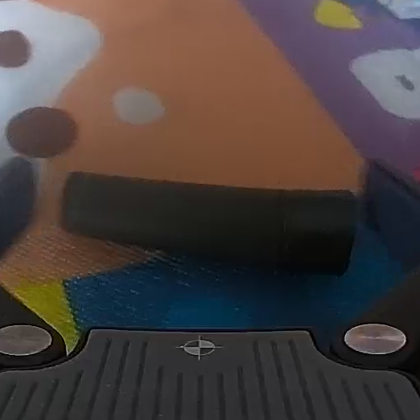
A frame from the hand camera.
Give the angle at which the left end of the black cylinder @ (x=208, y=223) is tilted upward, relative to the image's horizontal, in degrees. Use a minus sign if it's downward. 7
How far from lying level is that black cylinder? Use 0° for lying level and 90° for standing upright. 13°.
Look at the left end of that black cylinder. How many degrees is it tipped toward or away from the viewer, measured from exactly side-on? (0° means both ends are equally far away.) Away by 15°.
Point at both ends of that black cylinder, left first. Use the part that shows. (x=63, y=199) and (x=355, y=238)
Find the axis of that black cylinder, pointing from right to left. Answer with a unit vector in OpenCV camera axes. (-0.96, -0.12, 0.24)
